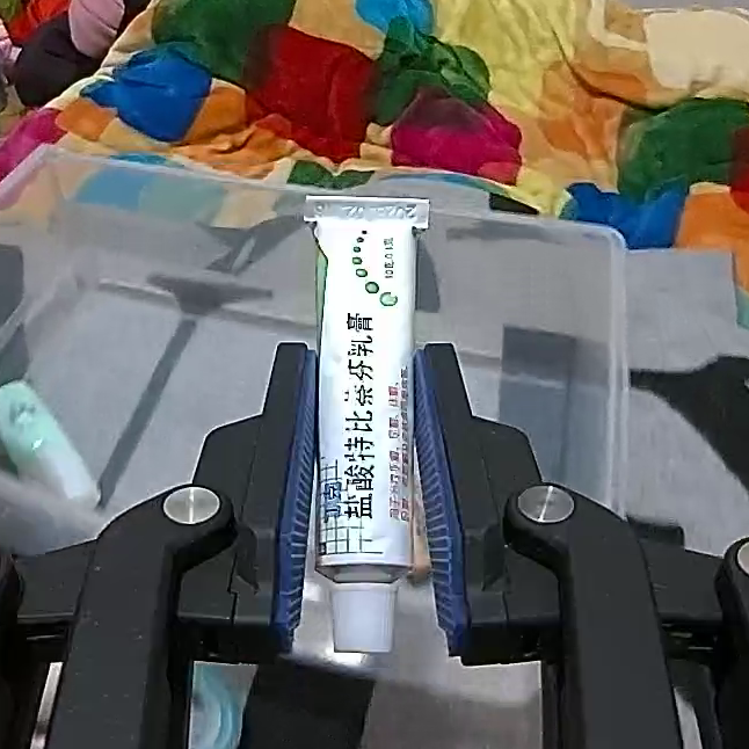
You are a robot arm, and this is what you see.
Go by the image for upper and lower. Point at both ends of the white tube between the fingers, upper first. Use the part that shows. x=365, y=196 and x=365, y=651
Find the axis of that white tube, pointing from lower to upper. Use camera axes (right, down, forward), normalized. [-0.01, -0.92, 0.40]
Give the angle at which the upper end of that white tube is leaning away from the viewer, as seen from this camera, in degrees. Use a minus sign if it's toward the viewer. 22
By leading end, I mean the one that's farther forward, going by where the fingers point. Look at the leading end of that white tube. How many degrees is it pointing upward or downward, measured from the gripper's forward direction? Upward by 37°
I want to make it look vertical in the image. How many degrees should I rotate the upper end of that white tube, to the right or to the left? 0°
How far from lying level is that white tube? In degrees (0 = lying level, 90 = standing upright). 17°
